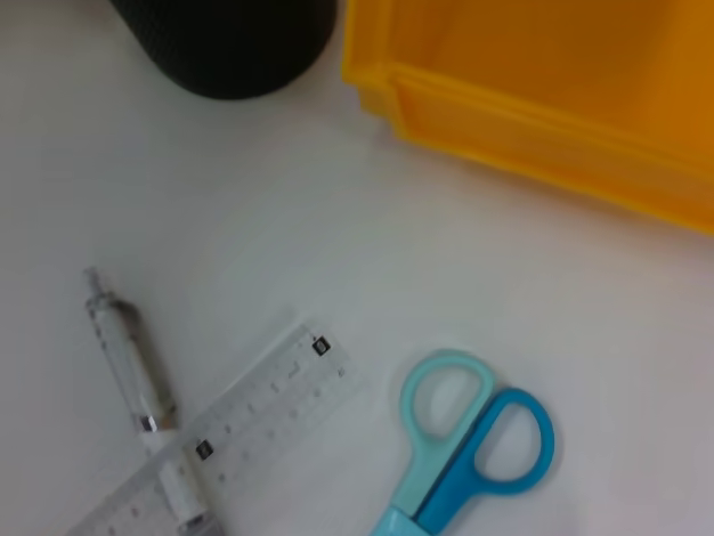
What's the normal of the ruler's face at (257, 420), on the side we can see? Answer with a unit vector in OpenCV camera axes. (-0.21, -0.19, -0.96)
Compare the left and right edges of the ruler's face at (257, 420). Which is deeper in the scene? left
